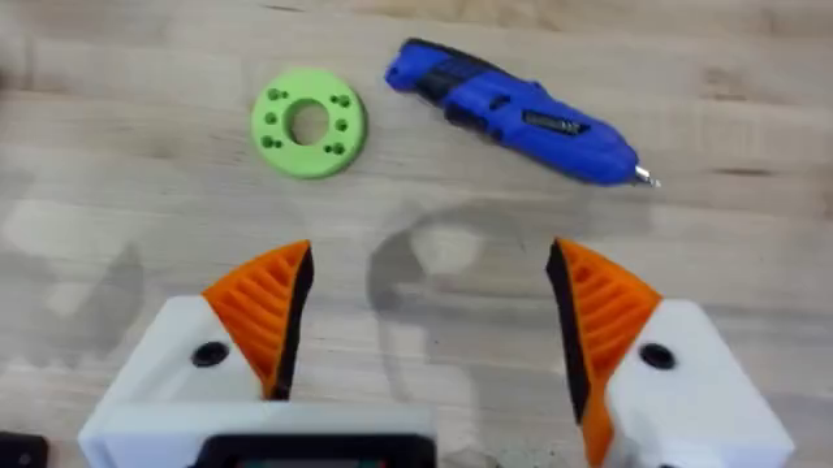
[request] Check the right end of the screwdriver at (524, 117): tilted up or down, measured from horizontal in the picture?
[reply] down
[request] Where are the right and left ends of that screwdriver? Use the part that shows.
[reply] (659, 186) and (394, 51)
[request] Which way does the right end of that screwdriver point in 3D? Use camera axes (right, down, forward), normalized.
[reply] (0.87, 0.48, -0.09)
